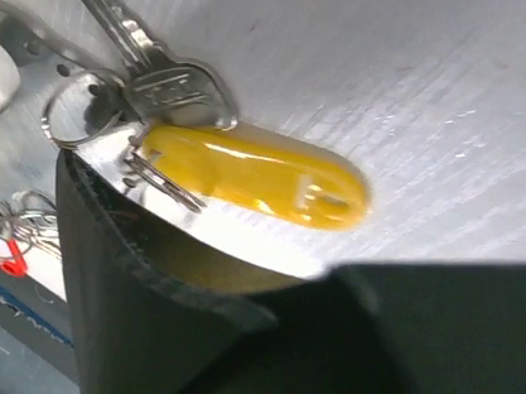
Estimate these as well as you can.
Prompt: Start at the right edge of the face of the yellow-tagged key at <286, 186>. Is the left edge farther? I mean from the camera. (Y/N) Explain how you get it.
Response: Normal (right, down, forward): x=-0.22, y=0.70, z=-0.67
Result: Y

